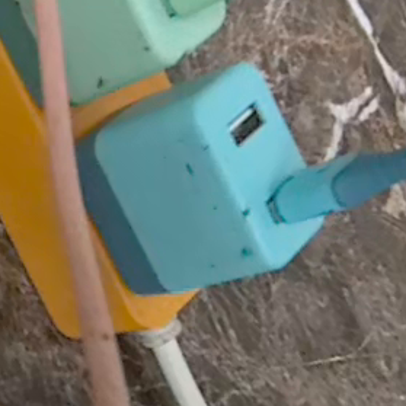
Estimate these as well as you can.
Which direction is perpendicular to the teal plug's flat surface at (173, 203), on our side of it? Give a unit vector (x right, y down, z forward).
x=-0.50, y=0.46, z=-0.73

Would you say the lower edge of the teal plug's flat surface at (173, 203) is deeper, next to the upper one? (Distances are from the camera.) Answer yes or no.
yes

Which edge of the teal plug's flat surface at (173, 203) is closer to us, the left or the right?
the right edge

